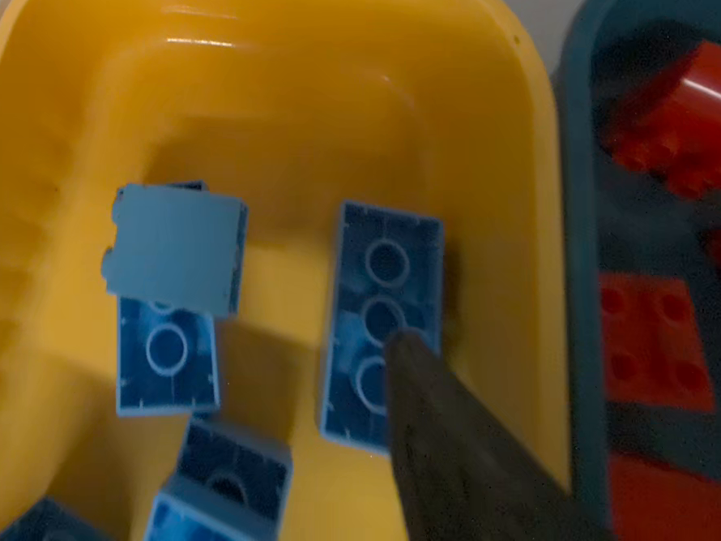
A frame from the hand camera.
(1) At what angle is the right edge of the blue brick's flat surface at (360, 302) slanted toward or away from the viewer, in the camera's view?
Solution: Away by 7 deg
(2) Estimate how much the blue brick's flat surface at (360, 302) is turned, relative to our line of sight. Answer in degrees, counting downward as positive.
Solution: -1
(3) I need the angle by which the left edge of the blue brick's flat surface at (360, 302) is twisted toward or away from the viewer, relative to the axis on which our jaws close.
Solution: Away by 10 deg
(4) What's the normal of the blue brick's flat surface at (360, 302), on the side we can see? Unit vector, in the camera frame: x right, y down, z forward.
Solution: (0.12, -0.07, -0.99)
